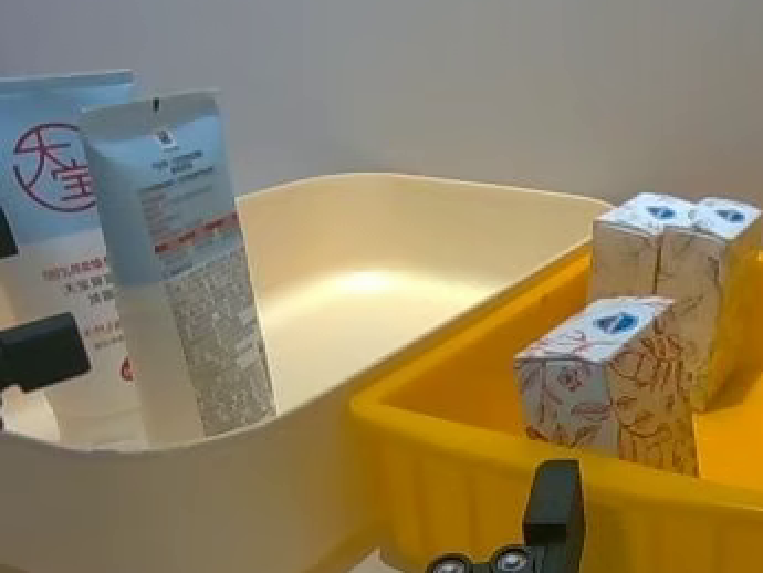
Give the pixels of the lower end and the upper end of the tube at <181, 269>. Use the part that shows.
<221, 434> and <141, 96>

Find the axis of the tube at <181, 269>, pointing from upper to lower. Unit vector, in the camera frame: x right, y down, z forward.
(0.14, 0.96, 0.24)

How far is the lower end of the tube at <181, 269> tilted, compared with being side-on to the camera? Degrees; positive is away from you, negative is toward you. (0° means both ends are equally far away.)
12

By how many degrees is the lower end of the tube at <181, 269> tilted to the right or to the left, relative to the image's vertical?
To the right by 13 degrees.

